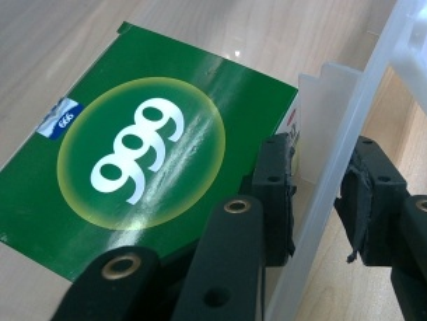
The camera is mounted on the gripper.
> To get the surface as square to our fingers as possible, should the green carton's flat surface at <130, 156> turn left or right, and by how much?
0 degrees
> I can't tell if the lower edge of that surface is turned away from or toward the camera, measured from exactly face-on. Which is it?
toward the camera
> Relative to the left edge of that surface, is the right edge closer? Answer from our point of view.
yep
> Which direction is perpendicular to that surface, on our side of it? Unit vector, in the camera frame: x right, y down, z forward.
(-0.25, -0.37, -0.89)
